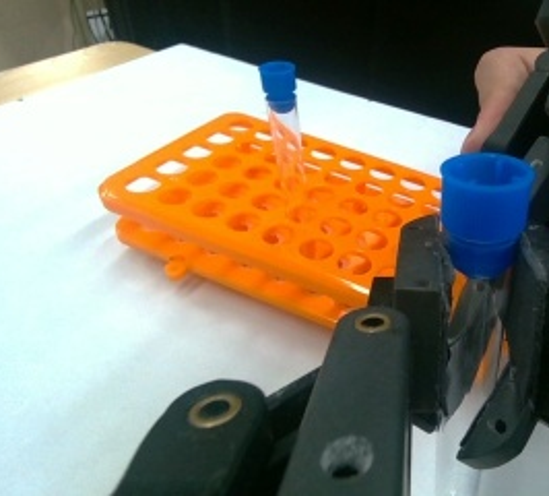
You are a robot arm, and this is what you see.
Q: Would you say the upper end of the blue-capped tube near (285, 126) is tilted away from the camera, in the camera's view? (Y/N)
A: N
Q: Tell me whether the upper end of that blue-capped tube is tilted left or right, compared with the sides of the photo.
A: left
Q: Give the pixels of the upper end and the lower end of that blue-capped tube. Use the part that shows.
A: (274, 61) and (295, 186)
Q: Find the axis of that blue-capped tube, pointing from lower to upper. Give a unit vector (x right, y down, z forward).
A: [-0.16, -0.71, -0.68]
